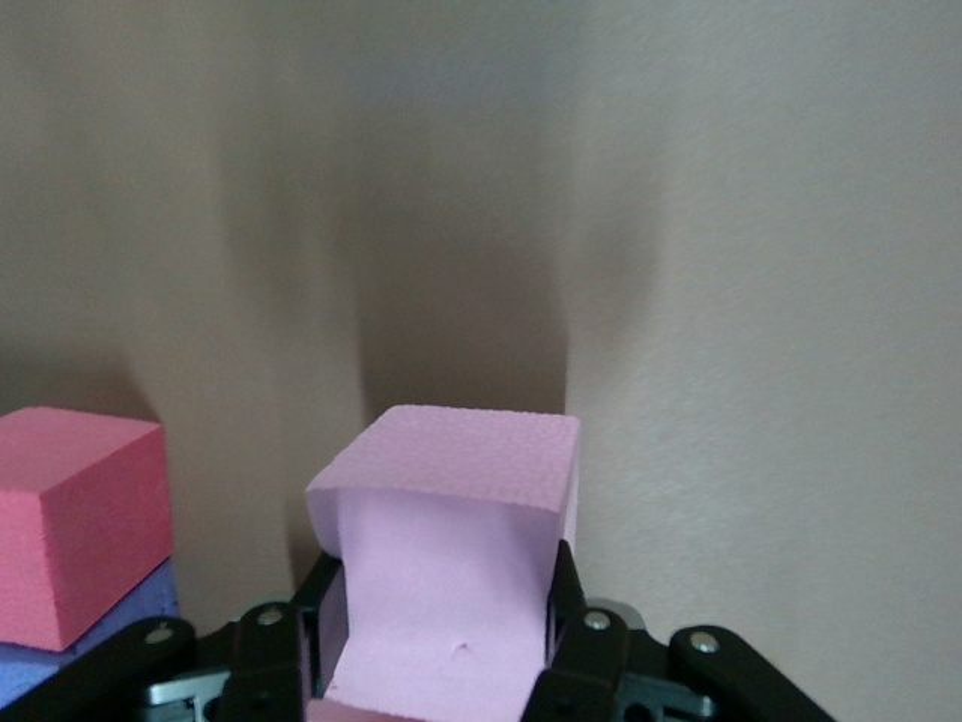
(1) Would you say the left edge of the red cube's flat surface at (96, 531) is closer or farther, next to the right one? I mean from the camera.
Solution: closer
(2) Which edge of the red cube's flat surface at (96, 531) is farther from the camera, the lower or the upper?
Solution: lower
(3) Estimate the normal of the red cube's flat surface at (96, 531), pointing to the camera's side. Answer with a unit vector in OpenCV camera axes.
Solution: [0.98, 0.11, -0.14]
